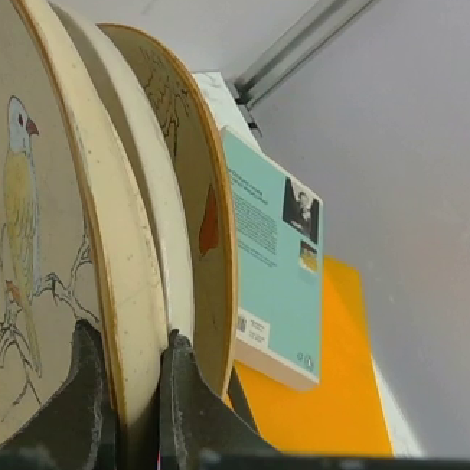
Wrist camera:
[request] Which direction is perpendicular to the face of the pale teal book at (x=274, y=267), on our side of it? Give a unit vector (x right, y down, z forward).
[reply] [0.66, -0.43, -0.61]
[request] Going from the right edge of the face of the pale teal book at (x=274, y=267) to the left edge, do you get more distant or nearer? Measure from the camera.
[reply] Nearer
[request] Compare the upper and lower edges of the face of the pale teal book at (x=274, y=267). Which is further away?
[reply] Upper
